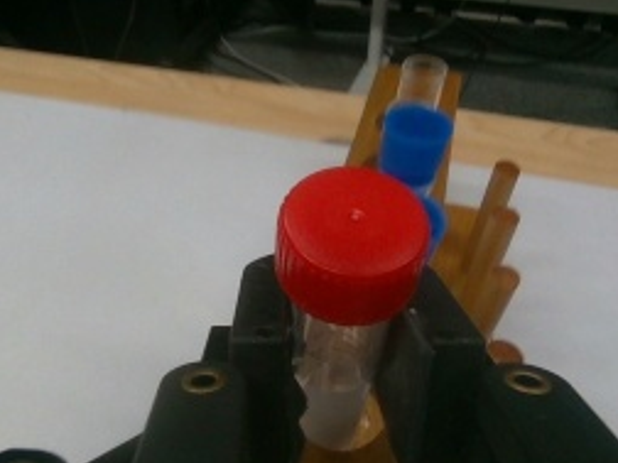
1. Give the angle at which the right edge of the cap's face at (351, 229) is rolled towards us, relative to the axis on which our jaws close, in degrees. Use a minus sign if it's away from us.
-2
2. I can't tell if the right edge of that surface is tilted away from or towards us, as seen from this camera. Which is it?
Away
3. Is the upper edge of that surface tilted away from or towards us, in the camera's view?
Away
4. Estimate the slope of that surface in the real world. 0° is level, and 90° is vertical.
12 deg
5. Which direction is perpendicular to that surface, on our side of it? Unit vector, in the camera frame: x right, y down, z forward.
(0.08, -0.57, -0.82)
